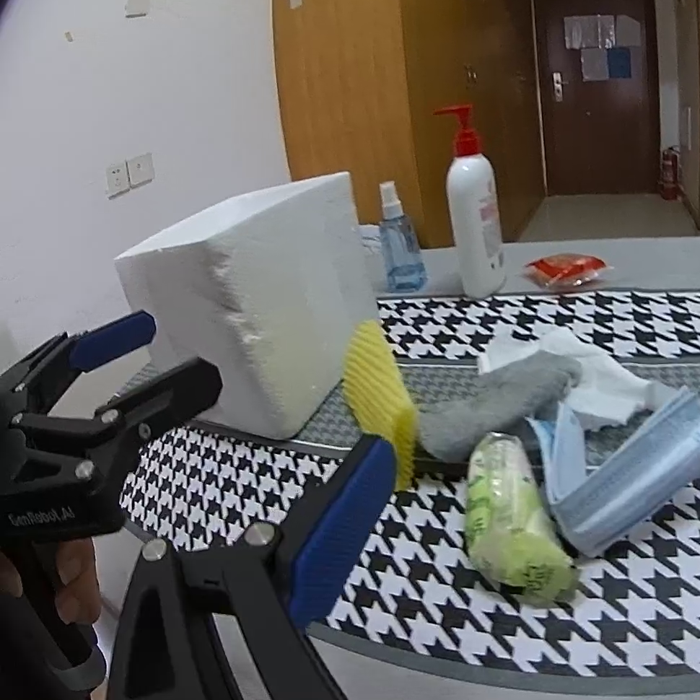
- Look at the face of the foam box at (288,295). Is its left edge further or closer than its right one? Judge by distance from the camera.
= closer
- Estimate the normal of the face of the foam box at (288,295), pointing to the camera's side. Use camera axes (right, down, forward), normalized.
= (0.80, 0.04, -0.59)
